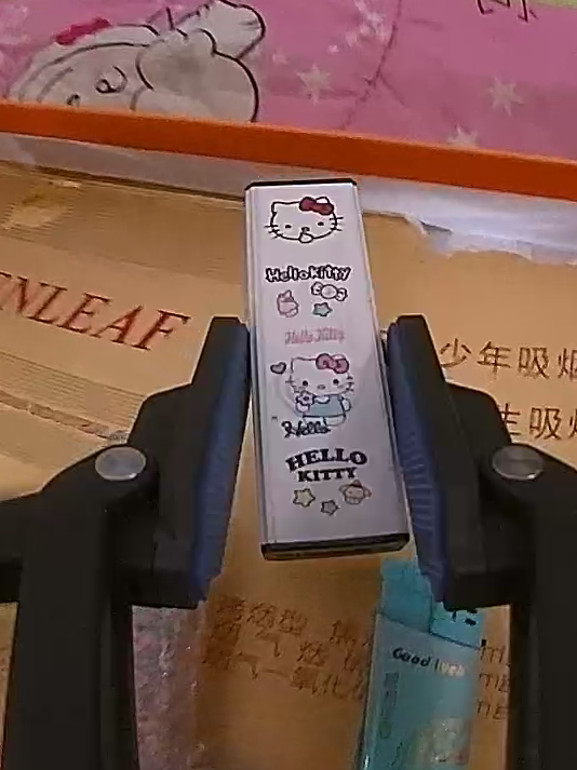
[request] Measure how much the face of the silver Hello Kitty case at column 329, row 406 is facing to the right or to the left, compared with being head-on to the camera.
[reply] 7 degrees to the left
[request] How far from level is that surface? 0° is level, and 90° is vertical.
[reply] 4 degrees
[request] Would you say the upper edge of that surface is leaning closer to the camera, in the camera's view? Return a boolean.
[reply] false
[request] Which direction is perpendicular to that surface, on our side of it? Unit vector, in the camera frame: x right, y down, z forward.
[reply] x=-0.17, y=-0.20, z=-0.96
